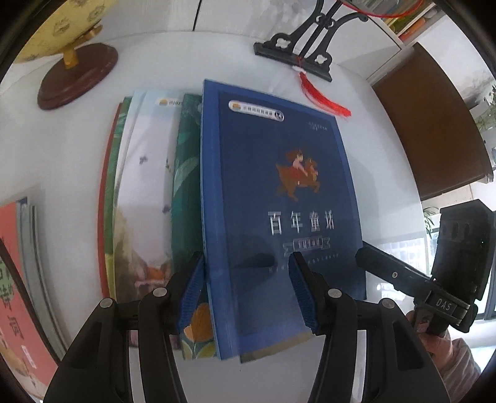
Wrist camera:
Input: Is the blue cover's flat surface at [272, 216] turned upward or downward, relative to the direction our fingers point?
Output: up
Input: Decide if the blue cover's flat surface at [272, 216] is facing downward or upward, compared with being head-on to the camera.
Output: up
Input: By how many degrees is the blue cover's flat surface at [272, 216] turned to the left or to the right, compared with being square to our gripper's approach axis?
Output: 24 degrees right
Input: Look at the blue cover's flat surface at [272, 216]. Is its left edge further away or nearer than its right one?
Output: nearer
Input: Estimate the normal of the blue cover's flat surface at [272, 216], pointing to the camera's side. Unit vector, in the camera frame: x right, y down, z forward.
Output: (0.39, -0.25, -0.89)
